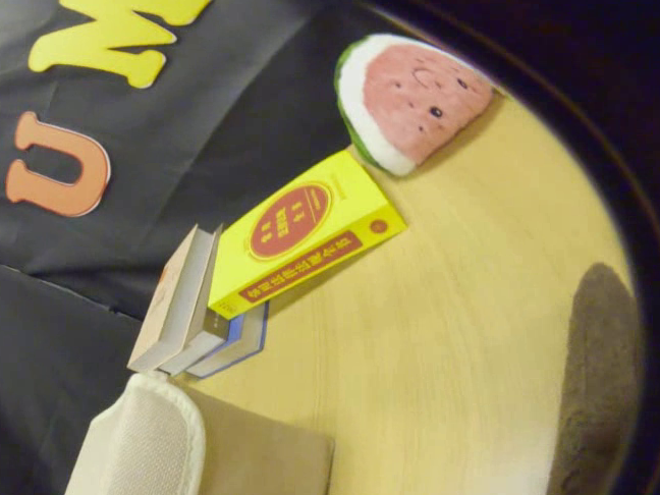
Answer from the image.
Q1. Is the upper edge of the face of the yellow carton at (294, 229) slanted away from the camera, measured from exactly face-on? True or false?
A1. True

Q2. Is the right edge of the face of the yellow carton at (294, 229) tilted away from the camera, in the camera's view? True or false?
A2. False

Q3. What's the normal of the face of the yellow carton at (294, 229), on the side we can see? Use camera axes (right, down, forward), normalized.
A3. [-0.56, -0.59, -0.58]

